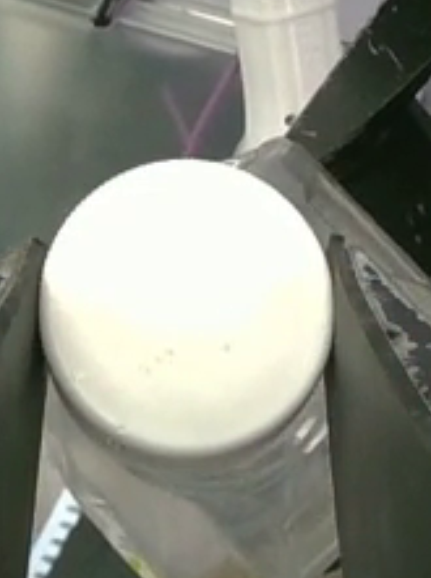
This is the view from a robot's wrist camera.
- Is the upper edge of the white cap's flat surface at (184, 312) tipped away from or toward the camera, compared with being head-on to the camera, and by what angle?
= Away from the camera by 17 degrees.
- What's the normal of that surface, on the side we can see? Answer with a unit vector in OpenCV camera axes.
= [0.02, -0.32, -0.95]
